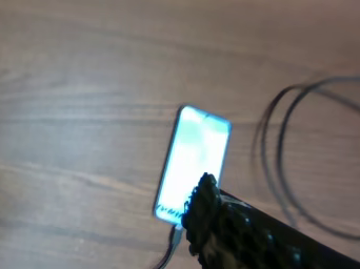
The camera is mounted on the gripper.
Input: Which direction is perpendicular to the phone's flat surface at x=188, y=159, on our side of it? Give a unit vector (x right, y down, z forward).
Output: x=0.47, y=-0.09, z=-0.88
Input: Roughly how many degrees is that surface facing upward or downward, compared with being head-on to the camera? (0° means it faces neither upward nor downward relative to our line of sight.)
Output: up by 2 deg
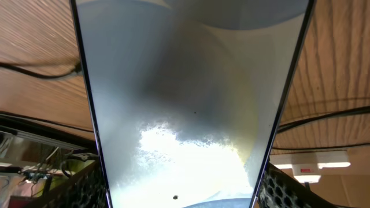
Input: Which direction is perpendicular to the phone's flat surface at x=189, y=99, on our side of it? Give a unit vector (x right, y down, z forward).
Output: x=-0.03, y=0.39, z=-0.92
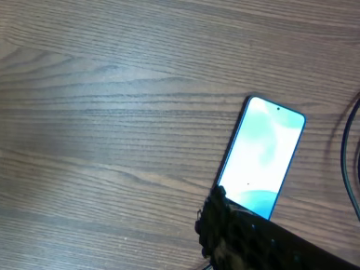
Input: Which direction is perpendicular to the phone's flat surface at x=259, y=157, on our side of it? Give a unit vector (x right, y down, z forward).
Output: x=0.38, y=0.09, z=-0.92
